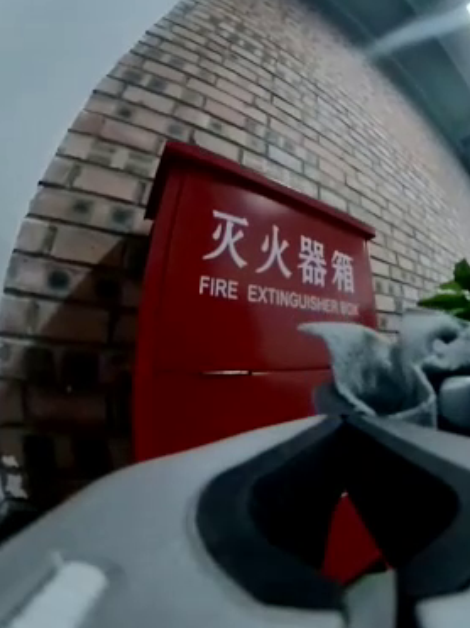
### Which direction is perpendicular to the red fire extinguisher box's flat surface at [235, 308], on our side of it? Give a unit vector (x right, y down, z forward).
[0.38, -0.17, -0.91]

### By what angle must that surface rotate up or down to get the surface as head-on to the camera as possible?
Turn it 11° down

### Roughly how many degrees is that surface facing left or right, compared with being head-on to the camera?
23° right

